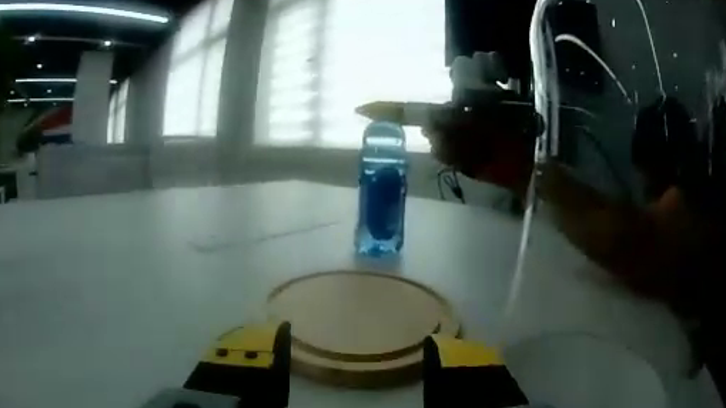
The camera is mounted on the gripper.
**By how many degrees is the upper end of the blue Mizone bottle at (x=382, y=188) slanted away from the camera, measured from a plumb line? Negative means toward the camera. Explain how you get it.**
Ends: upper (x=384, y=121); lower (x=380, y=255)
Axis, lower to upper (right, down, forward): [0.02, -0.99, -0.16]
Up: [0.06, -0.98, -0.17]
Result: 1

